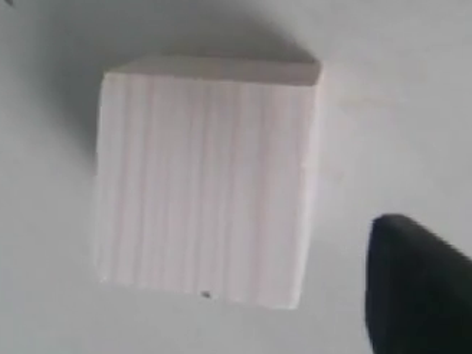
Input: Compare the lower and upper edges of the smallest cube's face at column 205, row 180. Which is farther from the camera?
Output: lower
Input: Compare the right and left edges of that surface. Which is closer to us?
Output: right
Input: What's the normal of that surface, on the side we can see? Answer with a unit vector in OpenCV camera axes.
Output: x=-0.13, y=0.20, z=-0.97
